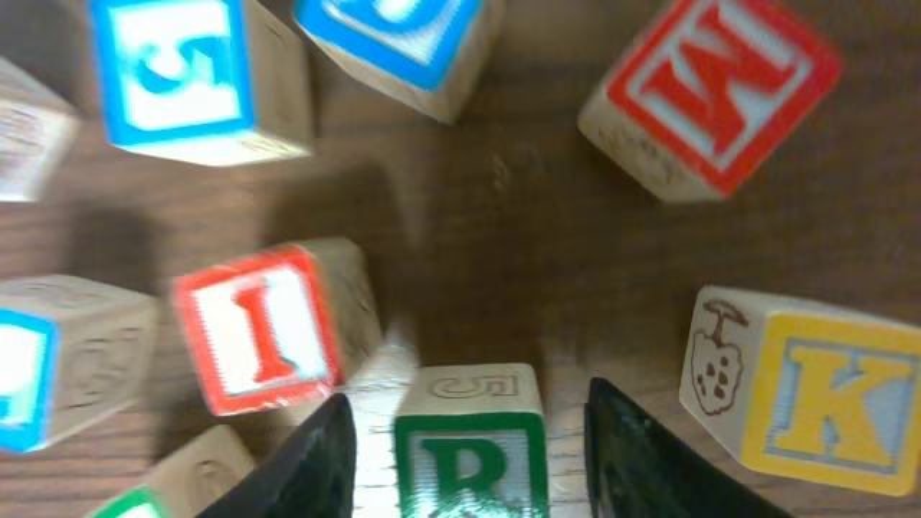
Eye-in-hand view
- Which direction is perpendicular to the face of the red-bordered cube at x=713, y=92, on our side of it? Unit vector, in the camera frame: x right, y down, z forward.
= x=-0.12, y=0.07, z=-0.99
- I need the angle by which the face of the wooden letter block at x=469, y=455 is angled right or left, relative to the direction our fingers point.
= left by 6 degrees
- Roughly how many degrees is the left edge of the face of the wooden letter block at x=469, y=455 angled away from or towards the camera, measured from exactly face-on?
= away from the camera by 5 degrees
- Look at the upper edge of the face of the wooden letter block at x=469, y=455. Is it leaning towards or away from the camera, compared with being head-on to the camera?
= towards the camera
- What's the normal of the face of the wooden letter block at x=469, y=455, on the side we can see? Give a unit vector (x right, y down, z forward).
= x=-0.09, y=0.08, z=-0.99
